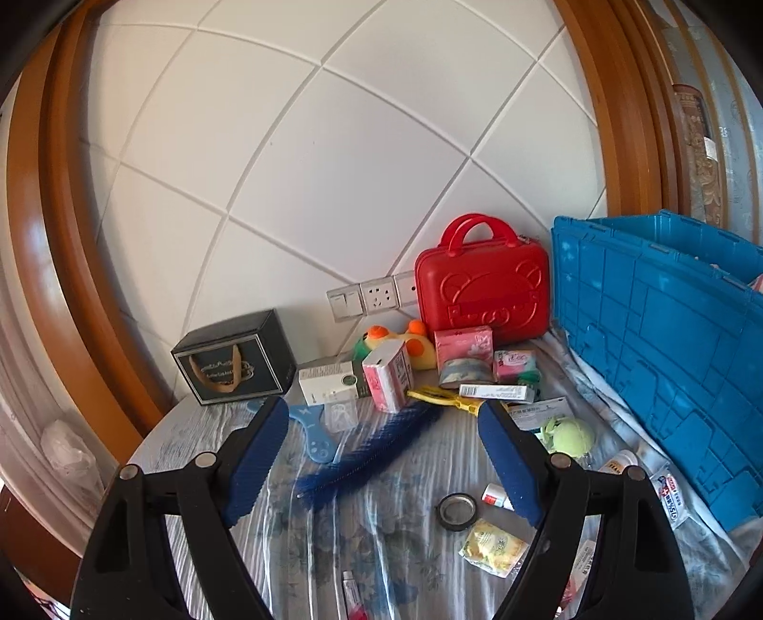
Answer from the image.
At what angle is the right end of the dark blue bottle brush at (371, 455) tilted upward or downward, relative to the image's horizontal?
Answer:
Up by 38 degrees
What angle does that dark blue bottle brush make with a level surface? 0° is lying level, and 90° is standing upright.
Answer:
1 degree
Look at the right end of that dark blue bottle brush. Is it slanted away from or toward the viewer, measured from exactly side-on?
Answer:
Away
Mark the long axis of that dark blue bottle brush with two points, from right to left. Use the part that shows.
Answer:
(437, 401) and (303, 505)
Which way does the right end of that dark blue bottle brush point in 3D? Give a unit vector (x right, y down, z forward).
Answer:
[0.74, -0.41, 0.54]
